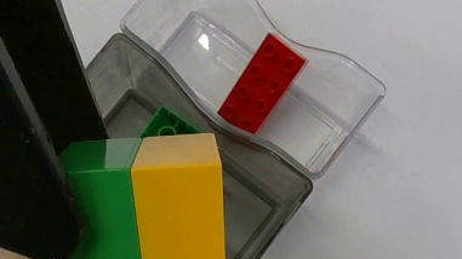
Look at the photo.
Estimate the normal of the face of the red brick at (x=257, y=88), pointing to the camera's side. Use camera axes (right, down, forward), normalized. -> (-0.27, 0.05, -0.96)
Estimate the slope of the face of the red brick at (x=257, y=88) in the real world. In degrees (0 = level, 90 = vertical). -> 32 deg
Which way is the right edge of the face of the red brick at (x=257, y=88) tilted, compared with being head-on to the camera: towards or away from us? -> towards
